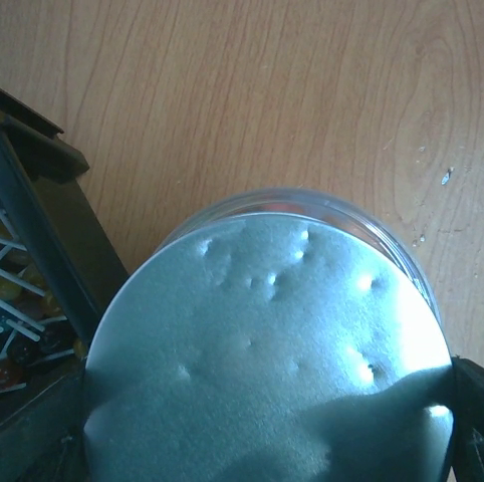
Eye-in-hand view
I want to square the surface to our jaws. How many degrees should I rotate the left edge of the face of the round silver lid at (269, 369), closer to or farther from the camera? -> Turn it 1 degree closer to the camera
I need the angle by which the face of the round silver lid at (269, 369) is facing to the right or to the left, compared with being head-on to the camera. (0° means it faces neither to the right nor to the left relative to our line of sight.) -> 1 degree left
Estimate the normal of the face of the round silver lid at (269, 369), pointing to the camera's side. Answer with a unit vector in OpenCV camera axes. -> x=-0.08, y=-0.15, z=-0.99
